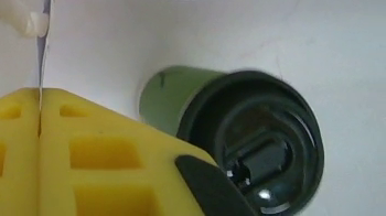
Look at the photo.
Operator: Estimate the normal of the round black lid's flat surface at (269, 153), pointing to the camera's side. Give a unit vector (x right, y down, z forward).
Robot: (0.48, 0.22, -0.85)
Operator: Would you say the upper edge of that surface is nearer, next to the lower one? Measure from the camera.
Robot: Yes.
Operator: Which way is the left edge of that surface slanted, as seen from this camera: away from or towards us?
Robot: Towards.
